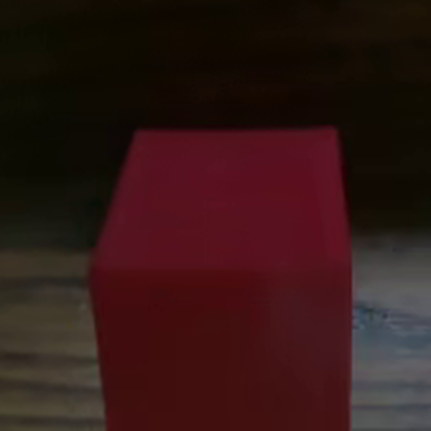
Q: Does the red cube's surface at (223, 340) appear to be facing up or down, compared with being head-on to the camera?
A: down
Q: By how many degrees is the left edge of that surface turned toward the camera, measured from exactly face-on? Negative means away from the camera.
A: -3
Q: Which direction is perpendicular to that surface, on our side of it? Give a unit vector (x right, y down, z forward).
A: [-0.06, 0.51, -0.86]
